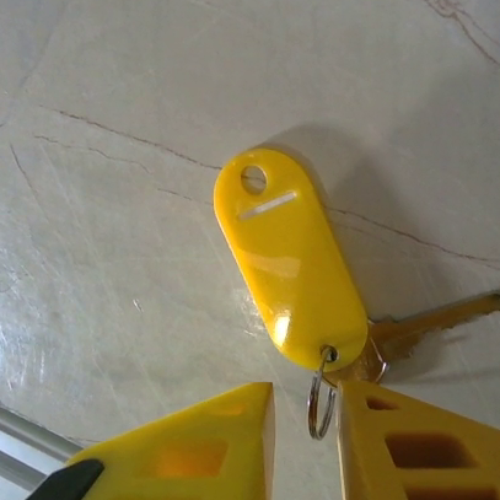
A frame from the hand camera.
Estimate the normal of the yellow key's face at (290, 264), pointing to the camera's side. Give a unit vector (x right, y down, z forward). x=-0.32, y=0.23, z=-0.92
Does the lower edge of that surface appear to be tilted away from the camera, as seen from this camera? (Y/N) Y
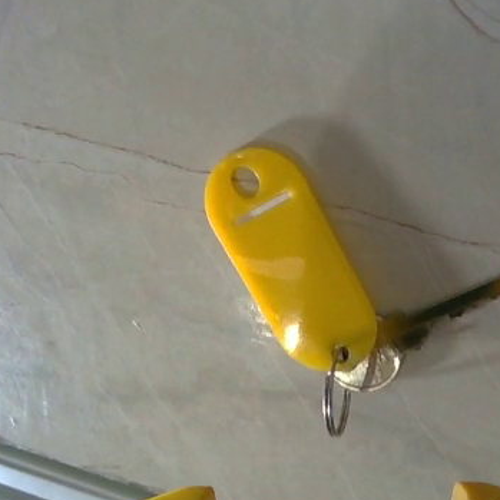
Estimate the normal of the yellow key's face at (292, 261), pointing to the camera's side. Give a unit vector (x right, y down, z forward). x=-0.29, y=0.26, z=-0.92
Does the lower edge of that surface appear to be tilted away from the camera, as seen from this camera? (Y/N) Y
